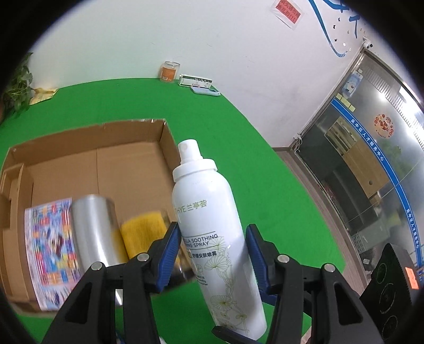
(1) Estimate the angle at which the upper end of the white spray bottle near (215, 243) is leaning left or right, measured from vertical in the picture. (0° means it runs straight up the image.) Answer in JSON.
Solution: {"direction": "left", "degrees": 17}
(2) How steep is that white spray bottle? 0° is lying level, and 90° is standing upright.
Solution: 20 degrees.
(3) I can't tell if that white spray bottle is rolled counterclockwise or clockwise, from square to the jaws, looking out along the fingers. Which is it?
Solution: Counterclockwise.
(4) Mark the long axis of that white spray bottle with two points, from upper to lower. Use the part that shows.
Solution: (186, 139) and (247, 343)
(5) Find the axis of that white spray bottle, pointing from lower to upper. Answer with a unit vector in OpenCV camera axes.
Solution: (-0.27, -0.94, 0.20)
